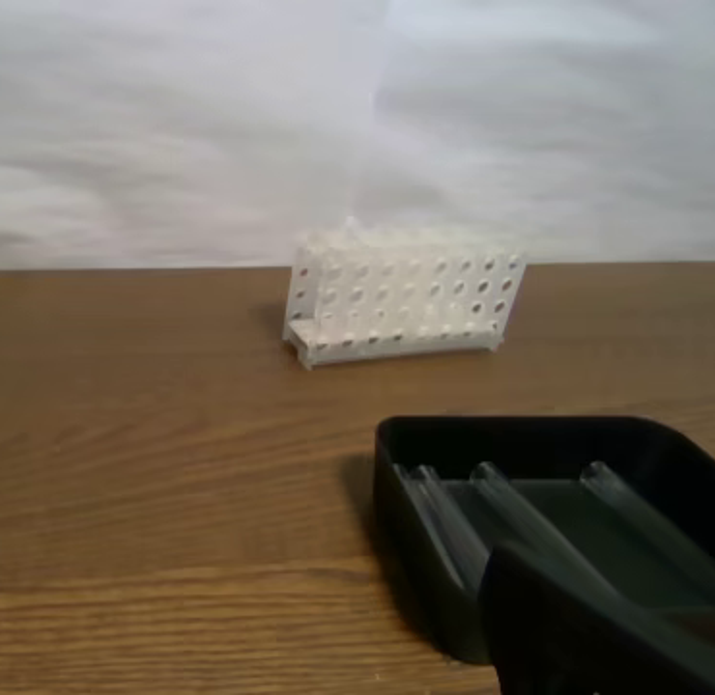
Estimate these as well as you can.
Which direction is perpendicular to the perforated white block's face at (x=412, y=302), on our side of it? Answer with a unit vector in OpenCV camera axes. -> [0.40, 0.48, -0.78]
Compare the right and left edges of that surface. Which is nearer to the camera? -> left
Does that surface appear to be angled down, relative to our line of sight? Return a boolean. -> true
